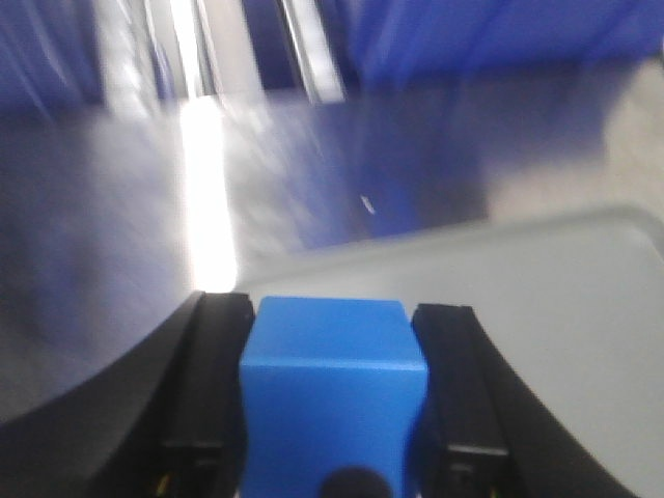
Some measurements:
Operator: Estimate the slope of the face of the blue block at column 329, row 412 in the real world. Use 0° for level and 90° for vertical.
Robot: 47 deg.
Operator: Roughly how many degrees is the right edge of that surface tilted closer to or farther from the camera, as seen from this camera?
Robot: Closer to the camera by 4 deg.
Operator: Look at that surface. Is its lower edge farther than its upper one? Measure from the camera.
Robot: Yes.
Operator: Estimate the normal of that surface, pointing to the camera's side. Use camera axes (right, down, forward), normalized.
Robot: (-0.05, 0.27, -0.96)
